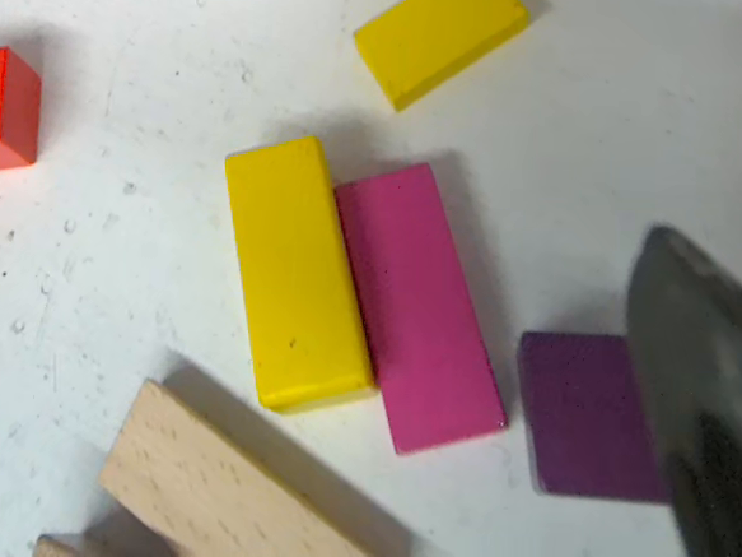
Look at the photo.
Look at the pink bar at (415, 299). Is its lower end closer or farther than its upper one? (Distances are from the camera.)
Closer.
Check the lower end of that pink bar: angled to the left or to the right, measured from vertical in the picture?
Right.
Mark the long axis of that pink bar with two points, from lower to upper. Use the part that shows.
(458, 441) and (376, 175)
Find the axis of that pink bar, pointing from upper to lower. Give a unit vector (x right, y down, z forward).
[0.27, 0.94, -0.21]
